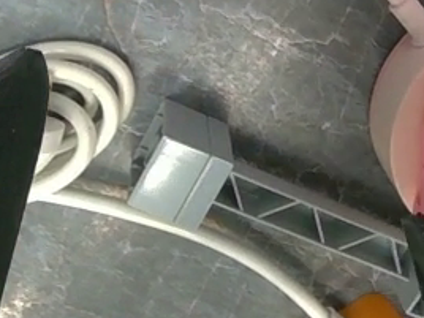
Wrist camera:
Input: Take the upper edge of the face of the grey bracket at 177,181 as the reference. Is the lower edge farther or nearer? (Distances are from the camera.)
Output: Farther.
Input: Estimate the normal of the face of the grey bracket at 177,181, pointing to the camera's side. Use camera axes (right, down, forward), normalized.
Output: [0.05, 0.50, -0.86]
